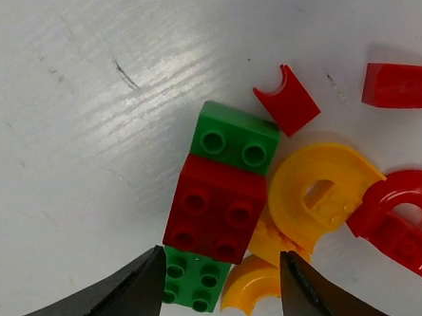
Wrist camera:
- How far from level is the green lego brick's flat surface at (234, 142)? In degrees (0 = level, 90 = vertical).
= 8°
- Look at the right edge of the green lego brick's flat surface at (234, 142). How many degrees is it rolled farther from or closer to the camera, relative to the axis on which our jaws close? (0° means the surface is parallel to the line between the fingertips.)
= Closer by 4°
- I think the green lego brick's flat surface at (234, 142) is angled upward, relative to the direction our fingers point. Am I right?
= Yep
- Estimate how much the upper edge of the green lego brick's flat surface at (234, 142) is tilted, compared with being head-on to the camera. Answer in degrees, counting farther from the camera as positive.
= -18
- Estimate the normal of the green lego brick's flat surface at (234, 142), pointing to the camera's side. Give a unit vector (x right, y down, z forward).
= [-0.13, 0.35, -0.93]
